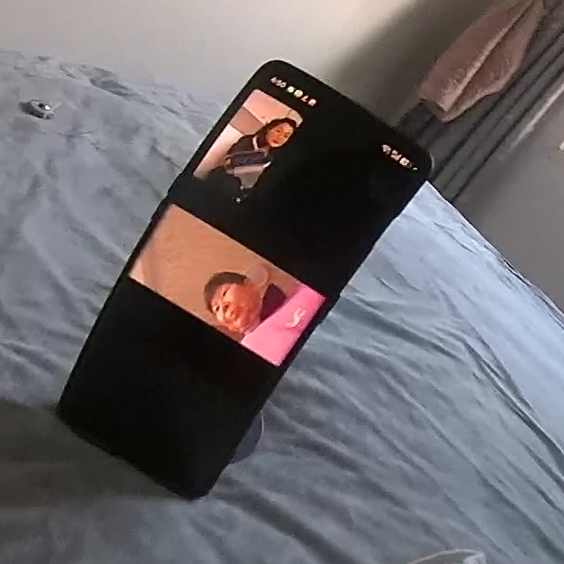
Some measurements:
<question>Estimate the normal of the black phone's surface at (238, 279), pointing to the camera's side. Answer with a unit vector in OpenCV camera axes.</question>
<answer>(-0.06, 0.09, -0.99)</answer>
